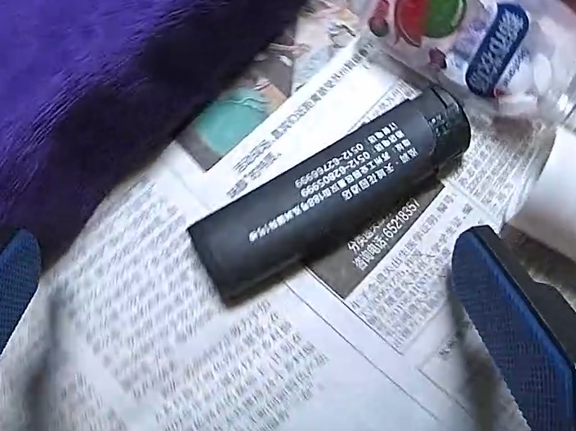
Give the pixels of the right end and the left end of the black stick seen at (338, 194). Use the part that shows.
(465, 105) and (205, 275)
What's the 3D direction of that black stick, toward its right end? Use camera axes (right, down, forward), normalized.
(0.84, -0.53, 0.12)
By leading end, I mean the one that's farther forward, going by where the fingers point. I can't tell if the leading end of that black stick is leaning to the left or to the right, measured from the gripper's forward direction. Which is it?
right
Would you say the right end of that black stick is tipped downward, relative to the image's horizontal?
no
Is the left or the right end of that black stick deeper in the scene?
right
